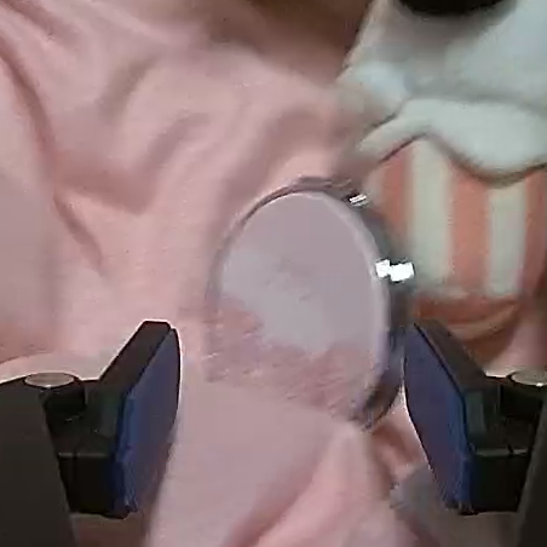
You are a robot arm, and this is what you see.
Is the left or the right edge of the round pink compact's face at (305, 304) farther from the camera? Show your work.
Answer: Normal (right, down, forward): (-0.70, -0.24, -0.67)
Result: Left
